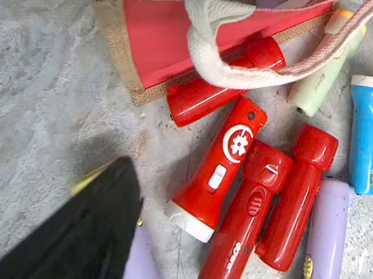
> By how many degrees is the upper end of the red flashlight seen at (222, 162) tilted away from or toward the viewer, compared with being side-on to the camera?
Away from the viewer by 7°.
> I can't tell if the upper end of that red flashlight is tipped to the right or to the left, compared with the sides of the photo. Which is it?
To the right.
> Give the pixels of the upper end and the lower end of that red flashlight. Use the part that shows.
(254, 103) and (185, 230)
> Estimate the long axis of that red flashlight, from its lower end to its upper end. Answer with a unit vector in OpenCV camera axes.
x=0.54, y=-0.83, z=0.12
